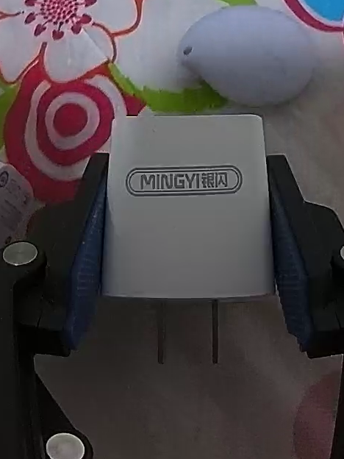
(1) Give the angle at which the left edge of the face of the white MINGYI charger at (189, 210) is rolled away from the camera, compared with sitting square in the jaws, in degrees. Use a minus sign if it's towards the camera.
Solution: 3
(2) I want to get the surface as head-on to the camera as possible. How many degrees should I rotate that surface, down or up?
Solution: turn it 14 degrees down
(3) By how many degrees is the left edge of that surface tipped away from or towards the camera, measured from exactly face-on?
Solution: 3 degrees away
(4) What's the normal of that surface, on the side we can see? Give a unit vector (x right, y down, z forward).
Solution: [-0.09, -0.20, -0.98]
